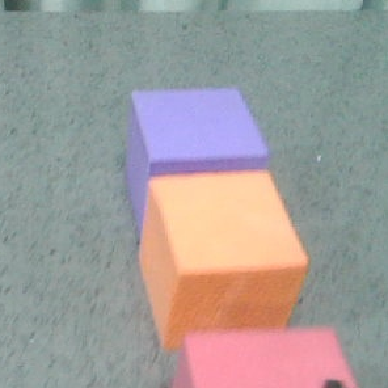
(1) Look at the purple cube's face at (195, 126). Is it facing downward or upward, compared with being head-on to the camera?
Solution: Upward
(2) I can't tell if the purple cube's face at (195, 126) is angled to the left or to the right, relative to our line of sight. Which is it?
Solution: To the right
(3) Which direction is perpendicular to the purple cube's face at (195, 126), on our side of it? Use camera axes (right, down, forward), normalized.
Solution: x=0.13, y=-0.74, z=-0.65
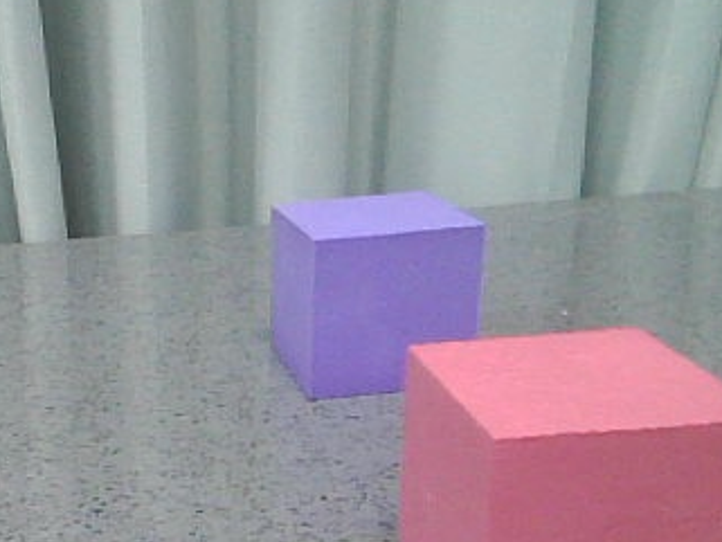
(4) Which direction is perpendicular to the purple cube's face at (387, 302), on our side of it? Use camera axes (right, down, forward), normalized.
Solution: x=0.29, y=0.28, z=-0.91
